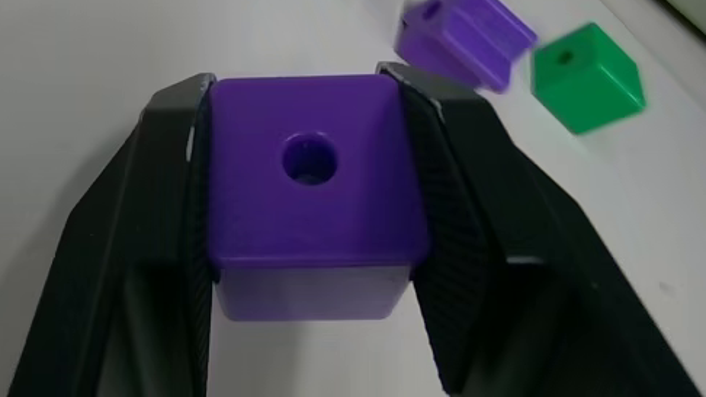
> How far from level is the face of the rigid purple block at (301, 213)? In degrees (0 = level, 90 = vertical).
34 deg
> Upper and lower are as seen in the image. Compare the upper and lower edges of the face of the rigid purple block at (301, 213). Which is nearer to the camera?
The lower edge
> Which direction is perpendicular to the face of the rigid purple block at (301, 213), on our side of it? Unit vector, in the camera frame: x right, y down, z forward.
(0.12, -0.45, -0.89)
